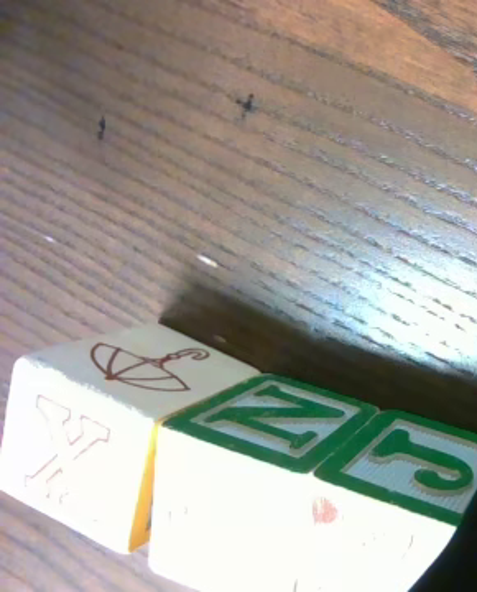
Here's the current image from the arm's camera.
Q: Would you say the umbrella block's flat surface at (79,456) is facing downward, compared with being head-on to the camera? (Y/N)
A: Y
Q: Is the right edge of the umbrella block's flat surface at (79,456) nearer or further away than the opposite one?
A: nearer
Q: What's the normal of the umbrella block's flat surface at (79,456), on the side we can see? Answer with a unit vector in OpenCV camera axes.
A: [-0.63, 0.10, -0.77]
